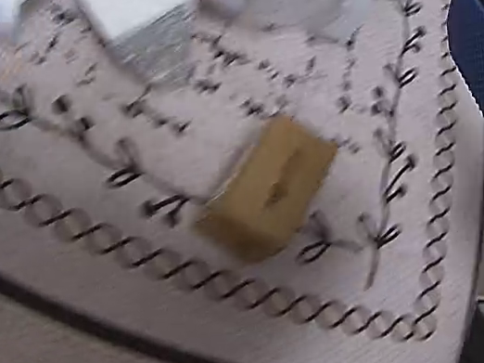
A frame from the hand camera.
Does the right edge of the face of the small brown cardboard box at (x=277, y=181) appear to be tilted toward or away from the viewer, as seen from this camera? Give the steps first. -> Normal (right, down, forward): x=0.38, y=-0.28, z=-0.88
Result: away from the viewer
